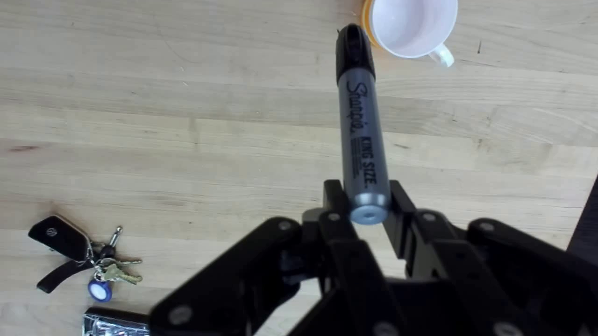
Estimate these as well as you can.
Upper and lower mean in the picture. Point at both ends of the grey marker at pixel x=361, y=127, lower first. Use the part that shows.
x=369, y=224 and x=352, y=23
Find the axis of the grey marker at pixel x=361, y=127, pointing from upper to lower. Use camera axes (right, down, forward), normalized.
x=-0.04, y=0.82, z=-0.58
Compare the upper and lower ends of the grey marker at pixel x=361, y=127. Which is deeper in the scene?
the upper end
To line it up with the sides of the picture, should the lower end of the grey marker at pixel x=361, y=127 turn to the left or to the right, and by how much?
turn it 5 degrees to the left
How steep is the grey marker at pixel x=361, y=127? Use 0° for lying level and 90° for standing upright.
56 degrees
